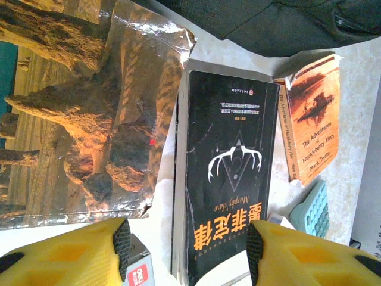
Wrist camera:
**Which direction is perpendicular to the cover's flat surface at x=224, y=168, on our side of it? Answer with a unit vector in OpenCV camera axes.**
(0.62, 0.14, -0.77)

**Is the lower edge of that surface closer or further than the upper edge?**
further

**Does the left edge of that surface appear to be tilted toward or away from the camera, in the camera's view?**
toward

